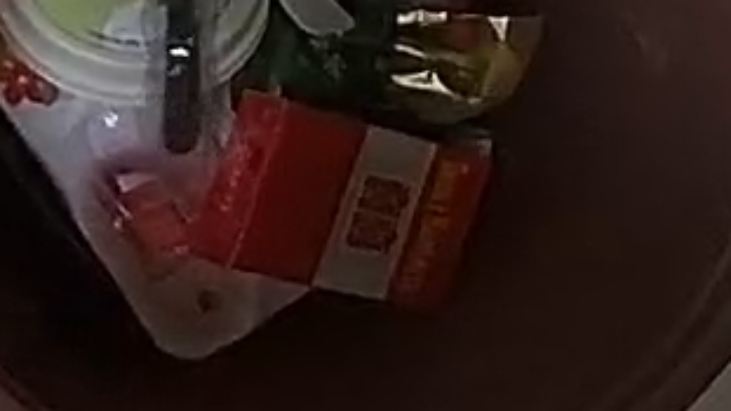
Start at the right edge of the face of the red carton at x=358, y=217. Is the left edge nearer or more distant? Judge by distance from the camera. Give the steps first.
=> Normal (right, down, forward): x=0.59, y=0.21, z=-0.78
Result: nearer
